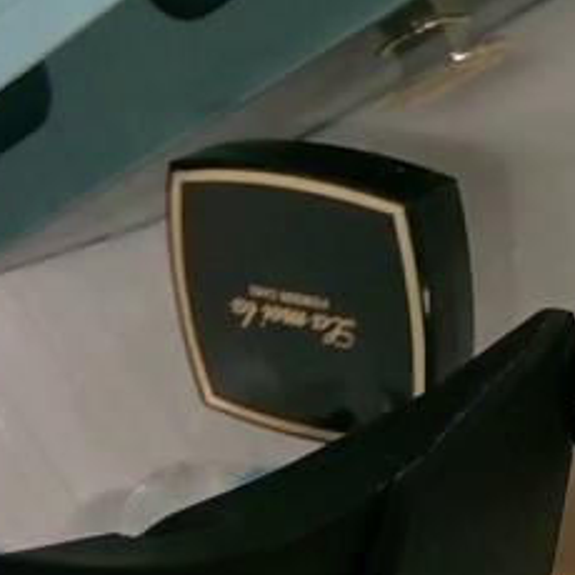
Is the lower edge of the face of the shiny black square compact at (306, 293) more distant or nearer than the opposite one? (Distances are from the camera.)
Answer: More distant
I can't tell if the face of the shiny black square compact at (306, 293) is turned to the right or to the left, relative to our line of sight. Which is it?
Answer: Left
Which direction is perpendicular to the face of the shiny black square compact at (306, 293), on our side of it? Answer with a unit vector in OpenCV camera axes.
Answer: (-0.62, 0.34, -0.71)
